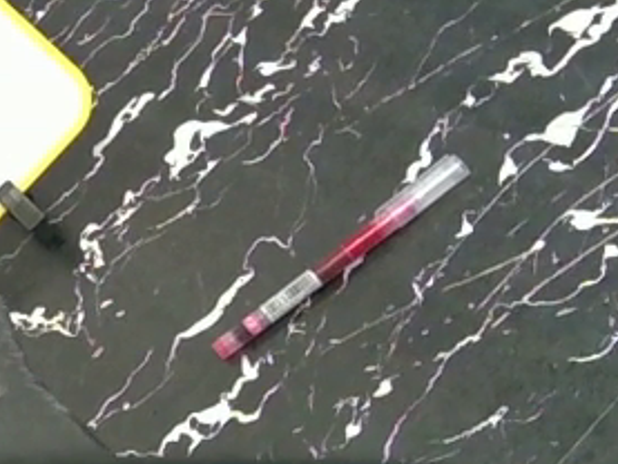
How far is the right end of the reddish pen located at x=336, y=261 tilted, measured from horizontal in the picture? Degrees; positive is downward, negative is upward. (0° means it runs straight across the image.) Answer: -38
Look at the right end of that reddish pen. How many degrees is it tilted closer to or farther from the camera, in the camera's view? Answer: 6 deg farther.
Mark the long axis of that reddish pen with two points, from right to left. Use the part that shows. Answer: x=462, y=163 and x=217, y=354
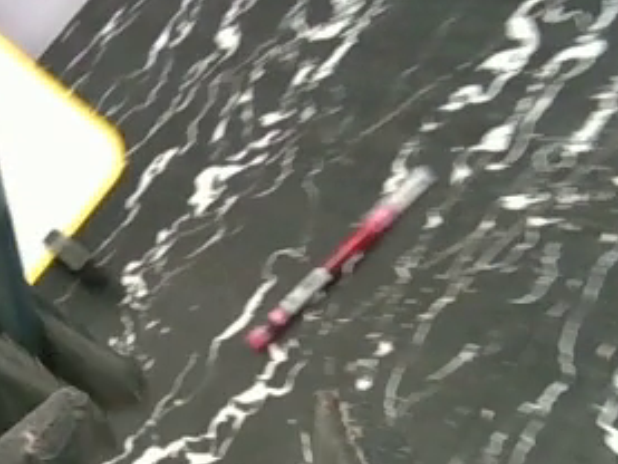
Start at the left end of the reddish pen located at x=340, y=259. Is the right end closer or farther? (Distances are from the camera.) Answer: Farther.
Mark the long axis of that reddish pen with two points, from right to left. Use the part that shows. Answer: x=430, y=171 and x=252, y=346
